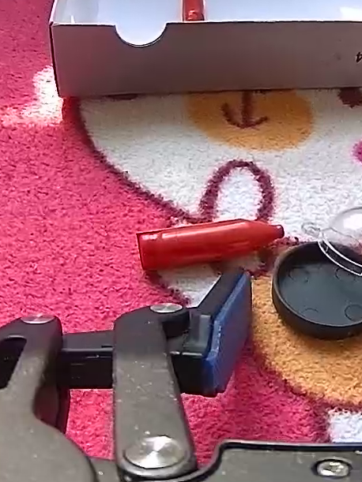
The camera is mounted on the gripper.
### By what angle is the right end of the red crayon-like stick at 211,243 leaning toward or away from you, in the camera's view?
Away by 7°.

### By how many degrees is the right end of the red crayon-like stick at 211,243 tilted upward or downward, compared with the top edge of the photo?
Up by 8°.

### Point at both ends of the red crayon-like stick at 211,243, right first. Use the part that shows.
284,232 and 138,253

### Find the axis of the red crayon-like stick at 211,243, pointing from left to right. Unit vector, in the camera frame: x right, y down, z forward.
x=0.99, y=-0.14, z=0.07

